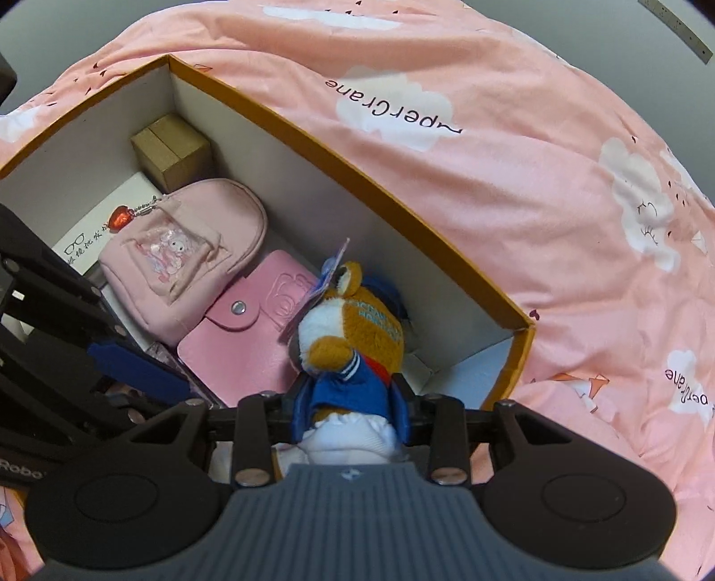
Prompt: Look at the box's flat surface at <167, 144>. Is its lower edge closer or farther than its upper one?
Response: Closer.

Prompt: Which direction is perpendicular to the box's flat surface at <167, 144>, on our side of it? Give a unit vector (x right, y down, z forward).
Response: [0.21, -0.32, -0.92]

